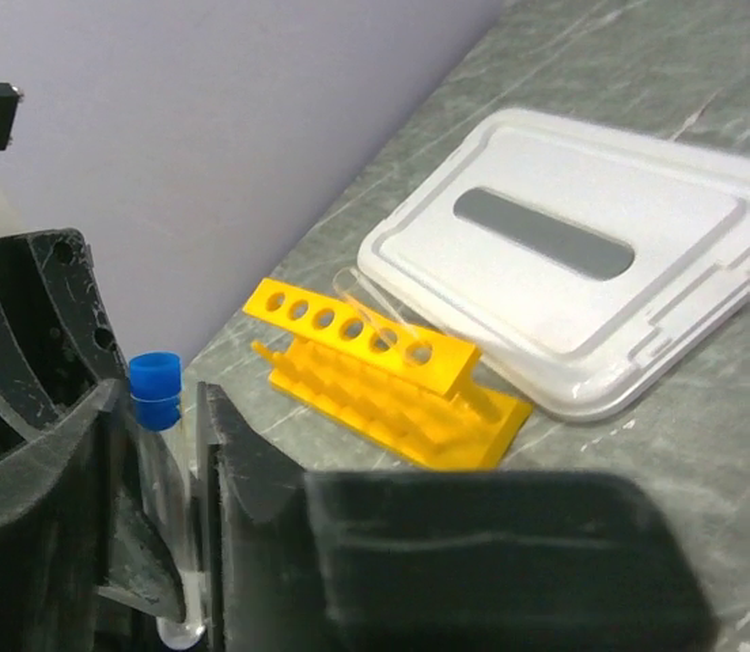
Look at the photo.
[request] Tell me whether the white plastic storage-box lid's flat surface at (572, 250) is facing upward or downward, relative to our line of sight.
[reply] Up.
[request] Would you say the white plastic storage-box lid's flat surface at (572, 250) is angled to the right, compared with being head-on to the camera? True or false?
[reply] False.
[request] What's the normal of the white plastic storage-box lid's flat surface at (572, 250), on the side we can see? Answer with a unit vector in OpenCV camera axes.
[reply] x=-0.46, y=-0.52, z=-0.72
